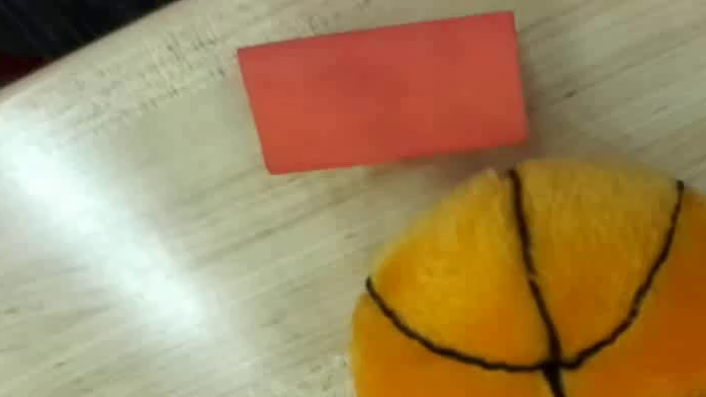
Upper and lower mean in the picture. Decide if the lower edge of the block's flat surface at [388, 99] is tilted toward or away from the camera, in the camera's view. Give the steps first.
Normal (right, down, forward): x=-0.15, y=0.28, z=-0.95
Result: Away from the camera.
